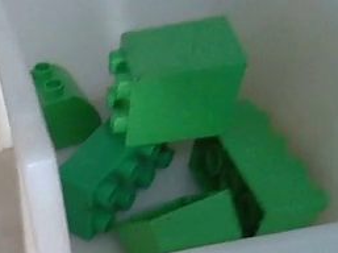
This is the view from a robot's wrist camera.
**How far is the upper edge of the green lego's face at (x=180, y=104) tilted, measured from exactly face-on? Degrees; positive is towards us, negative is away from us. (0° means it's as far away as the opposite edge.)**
35

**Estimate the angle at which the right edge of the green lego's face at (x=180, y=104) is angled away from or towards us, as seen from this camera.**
away by 16°

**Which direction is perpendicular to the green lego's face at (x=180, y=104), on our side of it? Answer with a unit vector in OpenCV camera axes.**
(0.21, 0.59, -0.78)

